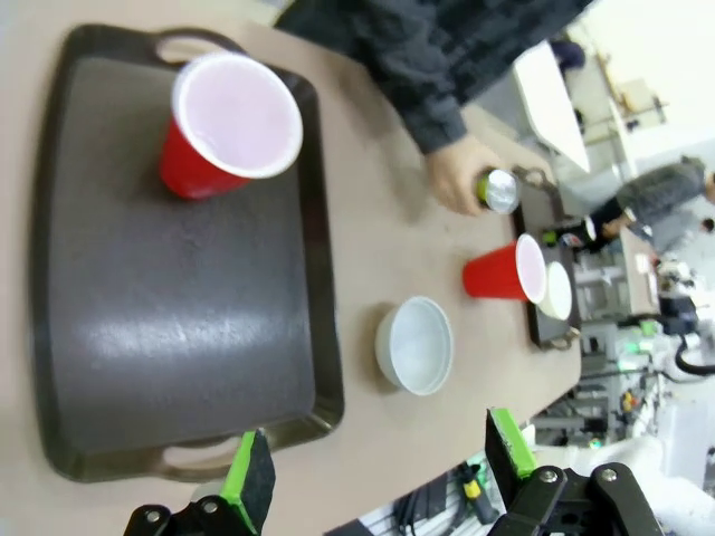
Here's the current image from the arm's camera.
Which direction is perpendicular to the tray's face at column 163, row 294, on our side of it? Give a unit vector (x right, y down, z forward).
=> (0.67, -0.15, -0.73)
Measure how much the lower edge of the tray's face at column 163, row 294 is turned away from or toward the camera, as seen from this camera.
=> Toward by 6°
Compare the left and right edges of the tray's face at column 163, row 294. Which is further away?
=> Right
